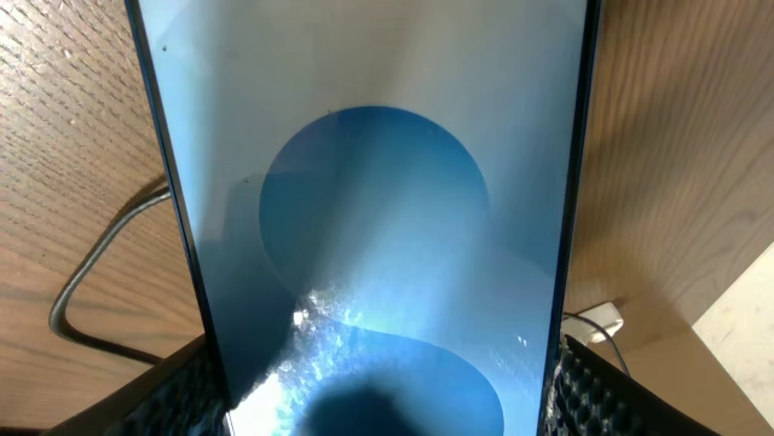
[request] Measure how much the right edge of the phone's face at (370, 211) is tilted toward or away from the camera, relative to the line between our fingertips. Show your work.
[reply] Normal (right, down, forward): x=0.00, y=0.31, z=-0.95
Line between the fingertips: x=1.00, y=0.01, z=-0.01
Result: 1° away
